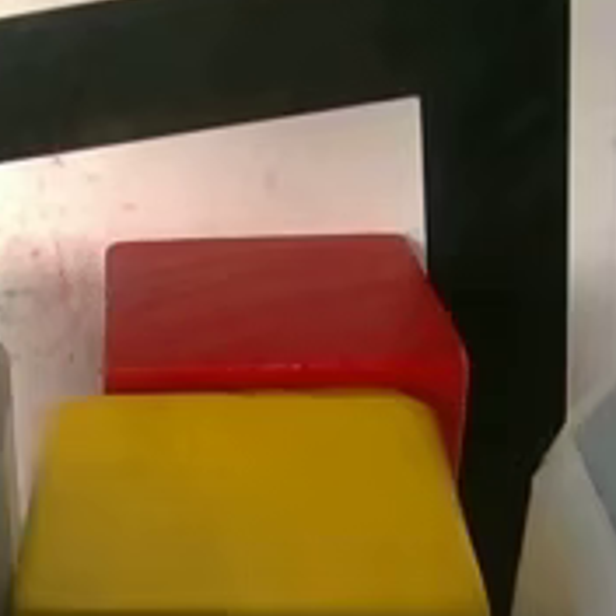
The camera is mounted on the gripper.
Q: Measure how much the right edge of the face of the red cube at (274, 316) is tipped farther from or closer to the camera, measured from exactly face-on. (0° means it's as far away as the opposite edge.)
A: 0 deg
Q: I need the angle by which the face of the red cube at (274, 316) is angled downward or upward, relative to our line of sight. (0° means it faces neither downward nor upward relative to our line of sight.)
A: upward by 66 deg
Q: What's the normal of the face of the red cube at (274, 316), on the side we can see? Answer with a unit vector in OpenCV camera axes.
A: [0.01, -0.92, -0.39]
